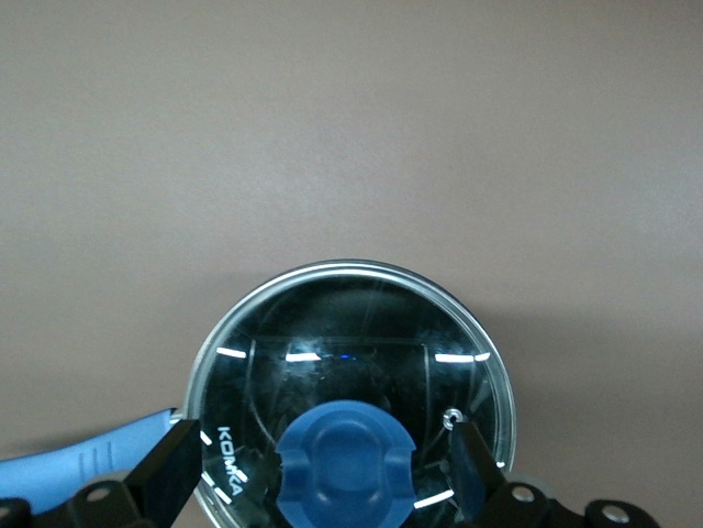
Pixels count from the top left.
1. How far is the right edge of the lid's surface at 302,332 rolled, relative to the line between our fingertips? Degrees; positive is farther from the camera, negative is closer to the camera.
0
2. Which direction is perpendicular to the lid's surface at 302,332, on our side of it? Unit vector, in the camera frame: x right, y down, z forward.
x=-0.02, y=-0.02, z=-1.00
